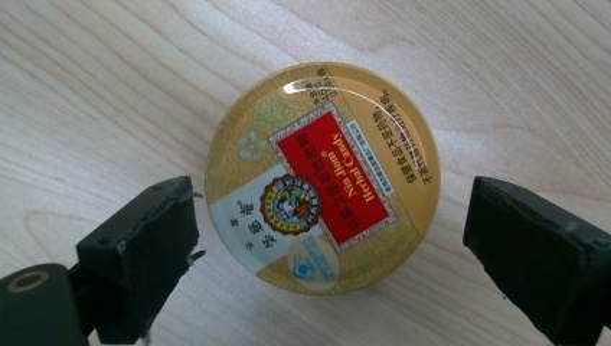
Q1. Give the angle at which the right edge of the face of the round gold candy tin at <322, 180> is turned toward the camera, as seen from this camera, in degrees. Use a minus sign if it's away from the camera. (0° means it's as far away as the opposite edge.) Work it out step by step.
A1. Normal (right, down, forward): [0.06, 0.15, -0.99]
Result: -6

